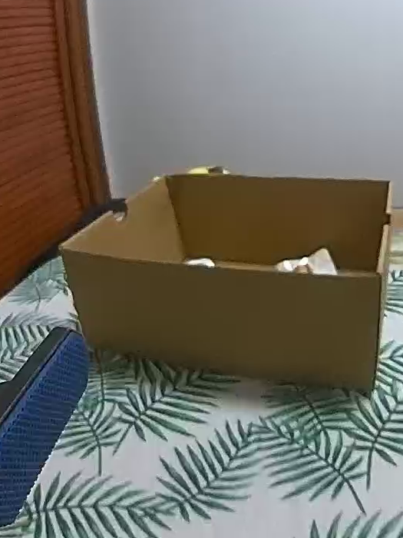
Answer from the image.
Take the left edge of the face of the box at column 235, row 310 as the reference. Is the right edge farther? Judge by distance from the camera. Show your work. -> Normal (right, down, forward): (-0.38, 0.51, -0.77)
Result: No
